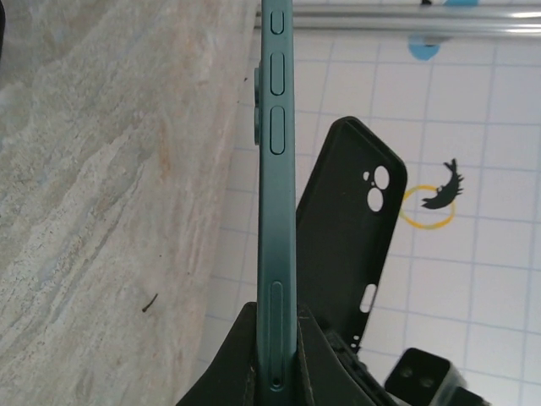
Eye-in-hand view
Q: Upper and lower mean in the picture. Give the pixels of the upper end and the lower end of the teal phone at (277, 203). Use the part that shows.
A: (278, 0) and (276, 405)
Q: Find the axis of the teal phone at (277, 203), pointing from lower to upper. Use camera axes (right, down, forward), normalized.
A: (0.01, -0.98, 0.20)
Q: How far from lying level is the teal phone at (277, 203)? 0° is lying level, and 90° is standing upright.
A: 9 degrees
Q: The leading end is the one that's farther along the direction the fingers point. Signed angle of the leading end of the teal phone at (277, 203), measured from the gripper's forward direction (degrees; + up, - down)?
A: 51
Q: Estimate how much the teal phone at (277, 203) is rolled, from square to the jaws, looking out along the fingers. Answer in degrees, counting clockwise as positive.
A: 1
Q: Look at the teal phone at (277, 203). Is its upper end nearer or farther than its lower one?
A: Farther
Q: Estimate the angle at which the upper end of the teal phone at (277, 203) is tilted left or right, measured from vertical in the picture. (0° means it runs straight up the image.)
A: 0 degrees
